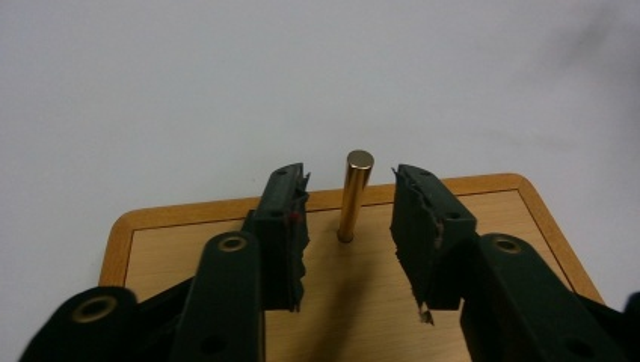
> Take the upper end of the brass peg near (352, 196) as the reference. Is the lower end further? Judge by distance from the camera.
yes
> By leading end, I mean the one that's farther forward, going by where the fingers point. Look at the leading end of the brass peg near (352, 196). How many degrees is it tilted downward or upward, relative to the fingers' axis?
60° down
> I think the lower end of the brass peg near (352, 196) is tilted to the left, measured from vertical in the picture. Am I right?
yes
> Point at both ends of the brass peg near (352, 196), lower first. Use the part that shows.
(343, 242) and (361, 150)
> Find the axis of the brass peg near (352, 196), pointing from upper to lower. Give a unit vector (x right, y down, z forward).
[-0.05, 0.67, 0.74]
